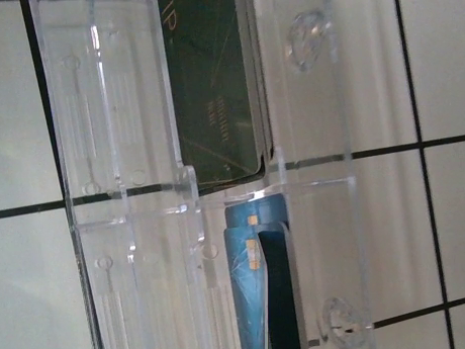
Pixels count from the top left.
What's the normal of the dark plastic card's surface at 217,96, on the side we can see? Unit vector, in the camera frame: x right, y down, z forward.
[-0.78, 0.03, -0.62]
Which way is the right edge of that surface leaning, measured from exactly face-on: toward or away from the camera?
Toward
